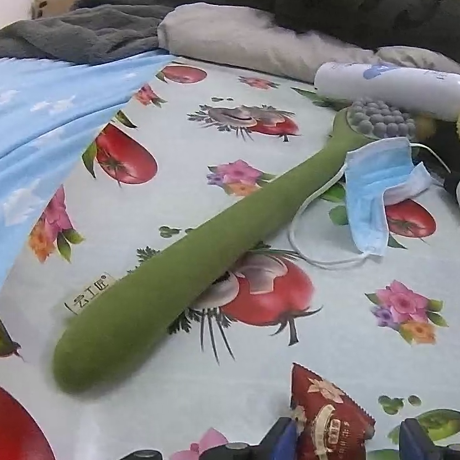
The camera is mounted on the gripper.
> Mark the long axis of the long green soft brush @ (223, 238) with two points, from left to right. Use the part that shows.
(65, 393) and (402, 105)
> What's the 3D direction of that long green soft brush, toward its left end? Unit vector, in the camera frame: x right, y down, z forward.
(-0.57, 0.47, -0.68)
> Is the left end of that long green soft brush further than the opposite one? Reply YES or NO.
NO
